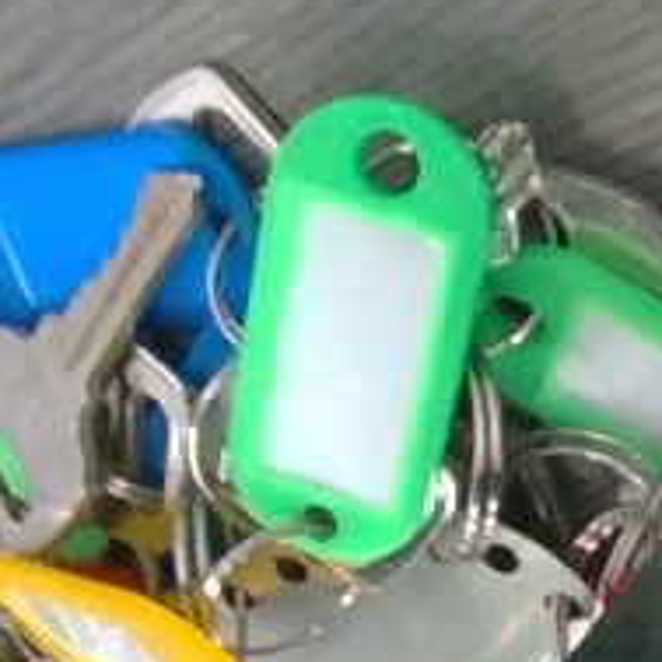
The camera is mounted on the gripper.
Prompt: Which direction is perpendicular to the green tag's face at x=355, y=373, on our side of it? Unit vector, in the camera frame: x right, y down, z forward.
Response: (-0.41, 0.35, -0.84)

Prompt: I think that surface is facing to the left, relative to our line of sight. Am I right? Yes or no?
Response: yes

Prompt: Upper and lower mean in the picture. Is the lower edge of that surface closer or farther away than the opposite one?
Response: farther away

